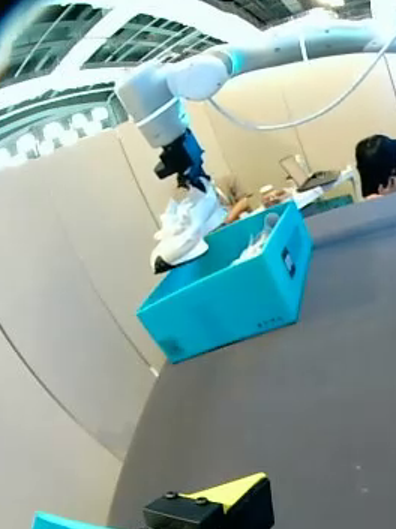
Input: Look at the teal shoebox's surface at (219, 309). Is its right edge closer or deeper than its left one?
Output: Closer
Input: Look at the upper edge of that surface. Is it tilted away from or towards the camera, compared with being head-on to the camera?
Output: Towards
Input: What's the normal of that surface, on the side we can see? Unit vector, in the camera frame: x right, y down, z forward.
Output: [-0.34, 0.45, -0.82]
